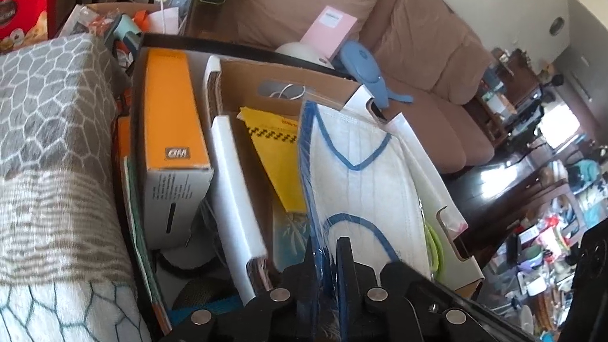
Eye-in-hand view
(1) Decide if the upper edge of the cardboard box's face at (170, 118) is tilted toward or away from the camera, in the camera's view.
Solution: Away from the camera
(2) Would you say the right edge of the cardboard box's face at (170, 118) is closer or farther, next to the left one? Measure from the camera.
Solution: Farther
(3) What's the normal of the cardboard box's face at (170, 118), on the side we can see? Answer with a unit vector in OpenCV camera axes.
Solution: x=0.48, y=-0.62, z=-0.62
